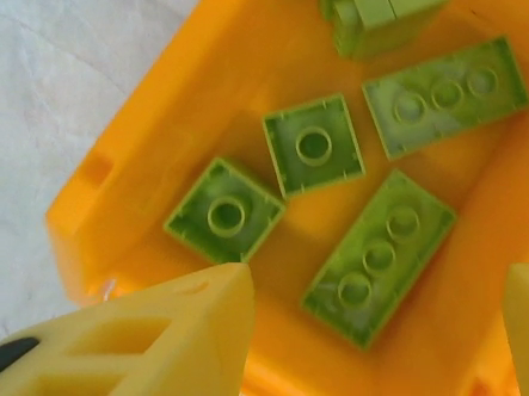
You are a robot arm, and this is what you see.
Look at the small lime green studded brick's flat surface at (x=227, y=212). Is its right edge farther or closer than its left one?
Closer.
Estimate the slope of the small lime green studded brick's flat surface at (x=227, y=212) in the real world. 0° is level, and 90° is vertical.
3 deg.
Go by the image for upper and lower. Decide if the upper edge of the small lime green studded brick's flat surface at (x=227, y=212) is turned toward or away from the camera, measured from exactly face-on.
Toward the camera.
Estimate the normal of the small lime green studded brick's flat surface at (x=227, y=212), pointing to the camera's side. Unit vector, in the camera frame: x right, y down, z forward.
(-0.17, 0.14, -0.98)
